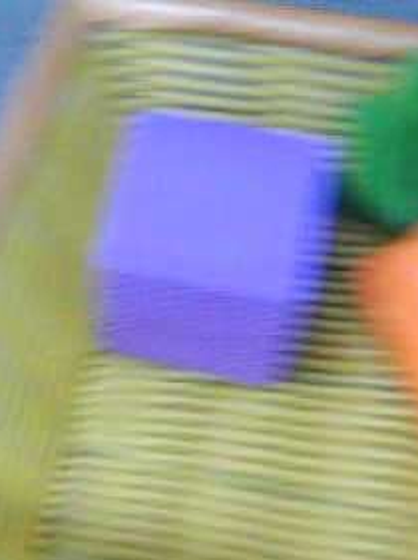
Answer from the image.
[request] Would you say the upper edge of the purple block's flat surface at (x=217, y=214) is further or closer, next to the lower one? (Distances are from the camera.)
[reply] Further
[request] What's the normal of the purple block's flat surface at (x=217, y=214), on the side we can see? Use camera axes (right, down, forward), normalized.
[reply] [0.11, -0.52, -0.85]
